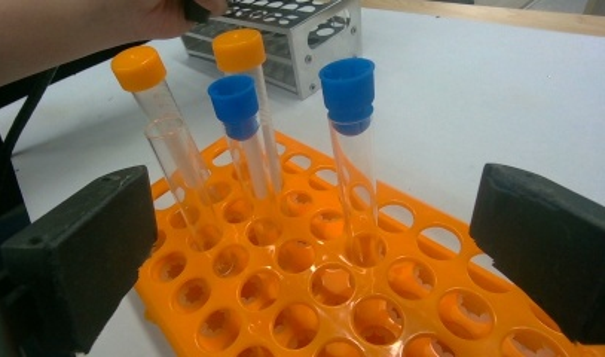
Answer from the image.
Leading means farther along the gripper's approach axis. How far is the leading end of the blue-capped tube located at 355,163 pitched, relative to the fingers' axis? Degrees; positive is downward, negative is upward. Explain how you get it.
Ends: lower 364,265; upper 345,59
Axis, upper to lower (right, down, forward): x=0.18, y=0.71, z=0.68
Fingers: x=-0.04, y=-0.31, z=0.95
Result: 65
